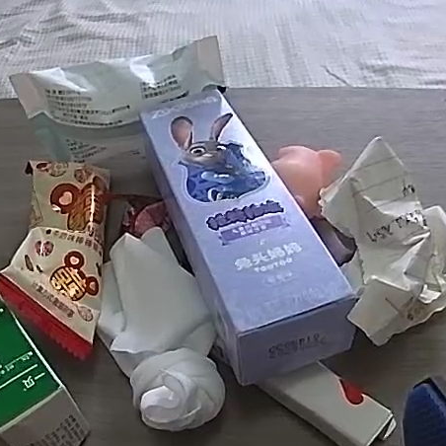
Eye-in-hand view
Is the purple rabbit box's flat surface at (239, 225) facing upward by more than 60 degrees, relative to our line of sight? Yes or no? no
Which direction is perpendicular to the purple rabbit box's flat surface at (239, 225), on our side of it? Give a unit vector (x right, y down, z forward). (-0.08, -0.74, -0.67)
